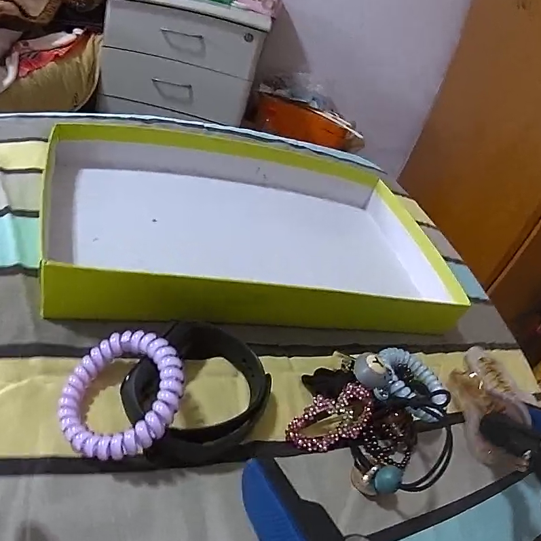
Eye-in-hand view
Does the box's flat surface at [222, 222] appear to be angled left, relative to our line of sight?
Nope

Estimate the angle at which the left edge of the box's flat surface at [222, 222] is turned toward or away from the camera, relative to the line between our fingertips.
Toward by 6 degrees

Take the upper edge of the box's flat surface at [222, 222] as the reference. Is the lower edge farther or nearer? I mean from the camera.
Nearer

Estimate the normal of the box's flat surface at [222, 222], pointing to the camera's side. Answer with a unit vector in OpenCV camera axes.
(0.40, -0.70, -0.59)

